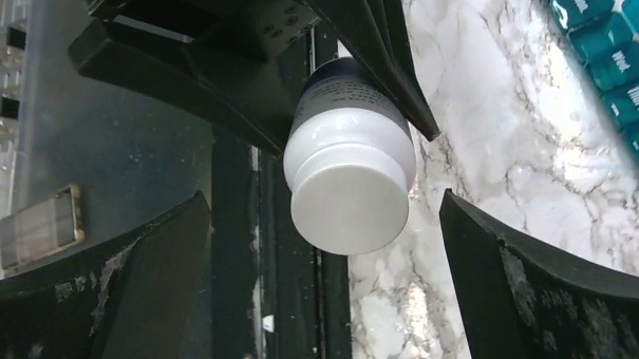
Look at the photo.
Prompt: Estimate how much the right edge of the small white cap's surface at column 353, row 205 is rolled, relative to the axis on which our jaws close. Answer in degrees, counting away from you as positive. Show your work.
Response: Normal (right, down, forward): [-0.12, 0.50, -0.86]
Line between the fingertips: [1.00, -0.01, -0.05]
Result: -4

